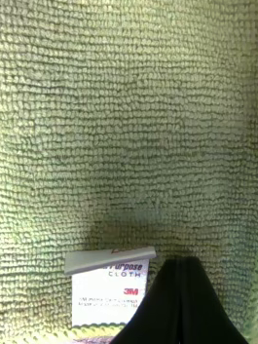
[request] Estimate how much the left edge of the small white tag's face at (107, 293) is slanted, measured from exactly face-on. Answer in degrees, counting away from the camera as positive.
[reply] 5
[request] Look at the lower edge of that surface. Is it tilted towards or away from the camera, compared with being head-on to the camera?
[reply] away
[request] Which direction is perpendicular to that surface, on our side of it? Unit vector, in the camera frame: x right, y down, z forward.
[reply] x=-0.04, y=0.29, z=-0.96
